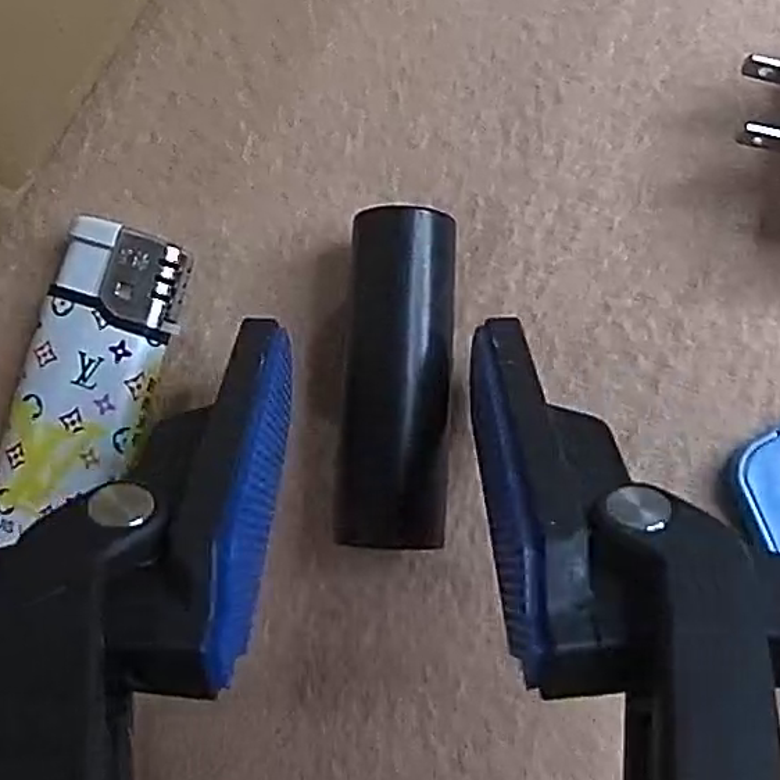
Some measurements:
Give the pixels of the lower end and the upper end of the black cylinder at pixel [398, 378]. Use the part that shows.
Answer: [395, 549] and [400, 205]
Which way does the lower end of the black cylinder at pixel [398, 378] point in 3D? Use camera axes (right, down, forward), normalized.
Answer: (-0.01, 1.00, -0.01)
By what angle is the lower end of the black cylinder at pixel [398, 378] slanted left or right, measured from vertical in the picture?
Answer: 1 degree left
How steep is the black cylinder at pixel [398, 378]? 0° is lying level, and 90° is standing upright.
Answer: 5 degrees
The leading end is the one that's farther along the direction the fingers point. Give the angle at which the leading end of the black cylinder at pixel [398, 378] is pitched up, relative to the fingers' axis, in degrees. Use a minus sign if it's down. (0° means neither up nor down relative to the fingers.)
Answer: 57
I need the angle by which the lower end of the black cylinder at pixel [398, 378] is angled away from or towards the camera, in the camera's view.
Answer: 1 degree towards the camera
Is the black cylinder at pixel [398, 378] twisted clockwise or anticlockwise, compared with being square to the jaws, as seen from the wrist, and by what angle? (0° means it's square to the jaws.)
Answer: 1 degree clockwise
